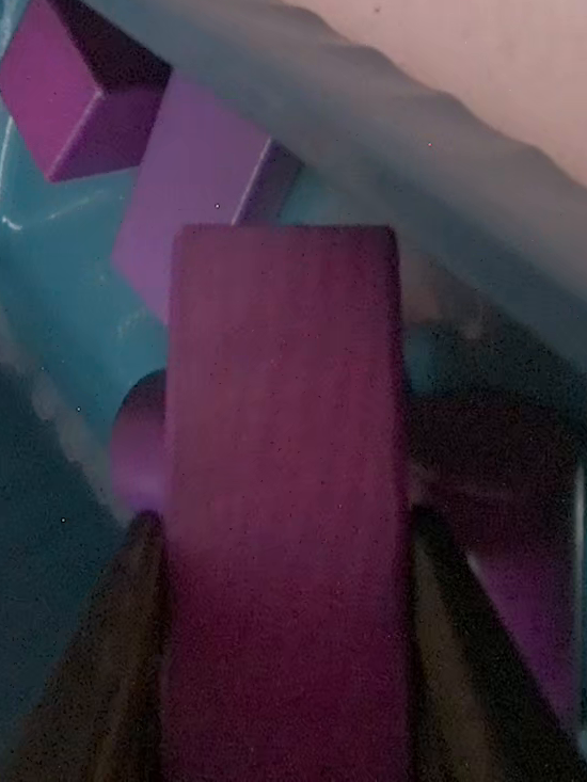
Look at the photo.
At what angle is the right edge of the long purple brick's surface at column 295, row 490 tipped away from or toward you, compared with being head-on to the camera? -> Toward me by 2°
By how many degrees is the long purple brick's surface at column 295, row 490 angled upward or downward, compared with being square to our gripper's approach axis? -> Upward by 42°
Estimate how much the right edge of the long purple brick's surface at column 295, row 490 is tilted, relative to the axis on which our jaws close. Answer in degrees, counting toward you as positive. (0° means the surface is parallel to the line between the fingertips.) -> 3
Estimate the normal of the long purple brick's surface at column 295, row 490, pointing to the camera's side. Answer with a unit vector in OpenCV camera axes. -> [-0.04, 0.03, -1.00]
